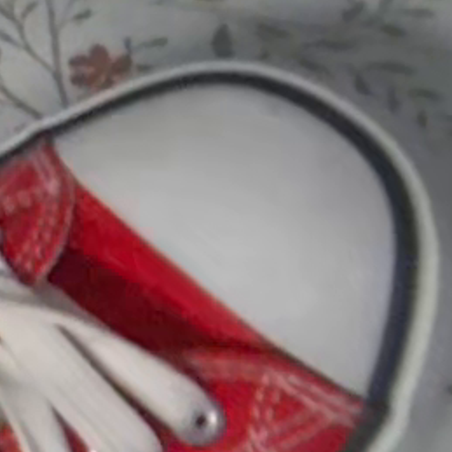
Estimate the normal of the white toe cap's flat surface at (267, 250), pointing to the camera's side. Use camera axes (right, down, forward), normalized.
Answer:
[0.08, -0.27, -0.96]
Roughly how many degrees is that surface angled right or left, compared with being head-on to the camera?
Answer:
6 deg right
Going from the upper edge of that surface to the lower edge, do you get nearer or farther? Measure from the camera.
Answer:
Nearer
